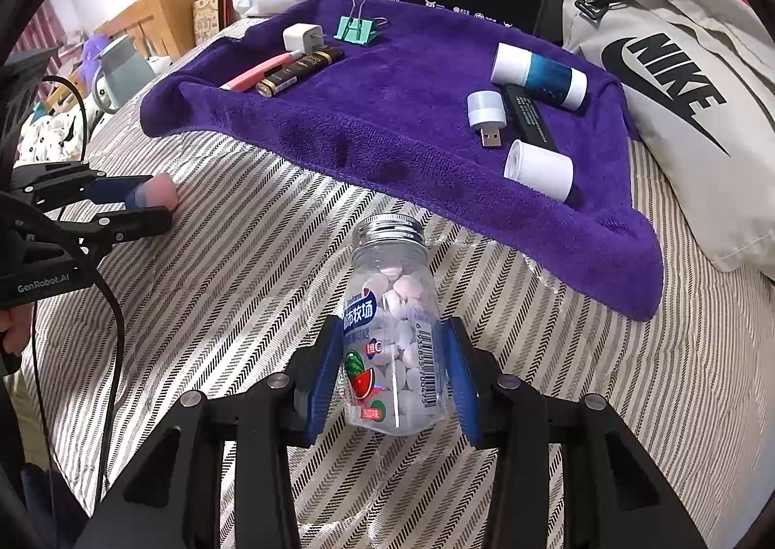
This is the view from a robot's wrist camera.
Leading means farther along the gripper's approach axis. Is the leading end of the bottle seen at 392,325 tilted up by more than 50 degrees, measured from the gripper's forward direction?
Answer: No.
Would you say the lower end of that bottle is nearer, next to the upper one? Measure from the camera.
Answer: Yes.
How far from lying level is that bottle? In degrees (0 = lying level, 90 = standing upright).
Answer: 8 degrees.
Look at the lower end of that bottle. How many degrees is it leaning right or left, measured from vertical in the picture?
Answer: 3 degrees right.
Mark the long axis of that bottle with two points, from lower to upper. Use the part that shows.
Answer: 398,435 and 386,213
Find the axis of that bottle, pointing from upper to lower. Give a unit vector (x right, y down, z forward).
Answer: (0.04, 0.87, -0.50)
